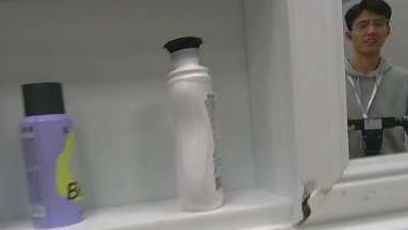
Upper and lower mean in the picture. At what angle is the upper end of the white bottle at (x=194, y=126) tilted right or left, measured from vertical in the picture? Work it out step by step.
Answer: Ends: upper (x=184, y=37); lower (x=204, y=210)
Result: left by 7°
